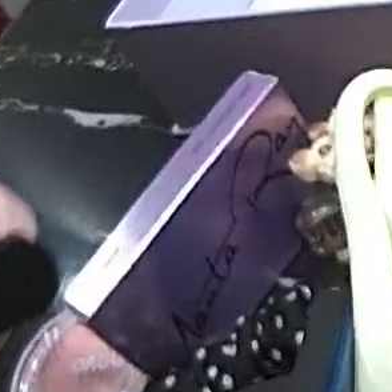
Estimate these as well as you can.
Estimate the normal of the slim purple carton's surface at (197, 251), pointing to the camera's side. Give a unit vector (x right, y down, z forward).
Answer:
[0.59, 0.24, -0.77]
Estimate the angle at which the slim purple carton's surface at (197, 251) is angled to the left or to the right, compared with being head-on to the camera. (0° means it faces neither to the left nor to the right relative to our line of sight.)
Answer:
Right by 38°
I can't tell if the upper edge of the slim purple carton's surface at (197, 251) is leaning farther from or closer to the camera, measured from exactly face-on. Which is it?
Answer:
Closer
